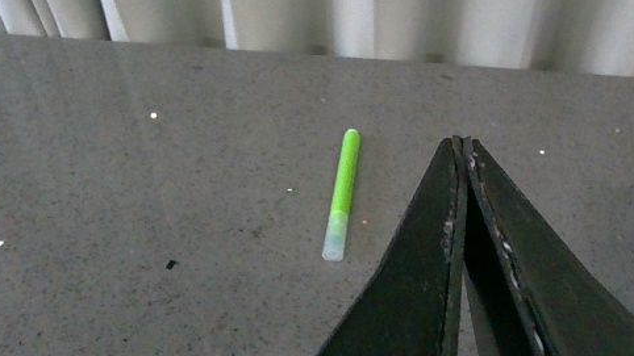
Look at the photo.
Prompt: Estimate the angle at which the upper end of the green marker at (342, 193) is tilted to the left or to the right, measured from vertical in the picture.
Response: To the right by 9°.

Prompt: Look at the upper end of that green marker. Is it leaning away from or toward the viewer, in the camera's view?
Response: Away from the viewer.

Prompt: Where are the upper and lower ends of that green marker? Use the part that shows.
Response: (353, 129) and (331, 261)

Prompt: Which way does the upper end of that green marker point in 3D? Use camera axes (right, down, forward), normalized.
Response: x=0.15, y=-0.74, z=0.65

